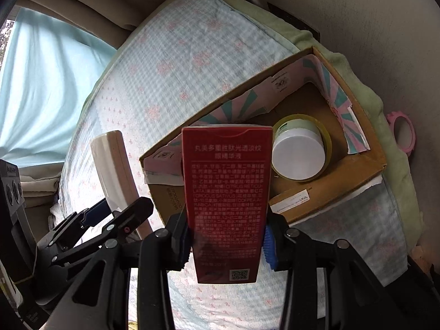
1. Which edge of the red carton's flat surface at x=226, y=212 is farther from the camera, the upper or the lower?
lower
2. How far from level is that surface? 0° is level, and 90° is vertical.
27 deg
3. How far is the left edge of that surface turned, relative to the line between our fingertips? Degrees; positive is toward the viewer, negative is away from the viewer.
1
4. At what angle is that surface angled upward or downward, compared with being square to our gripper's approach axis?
up by 4 deg
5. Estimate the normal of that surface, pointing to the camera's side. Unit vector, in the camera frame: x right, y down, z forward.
[-0.01, 0.23, -0.97]
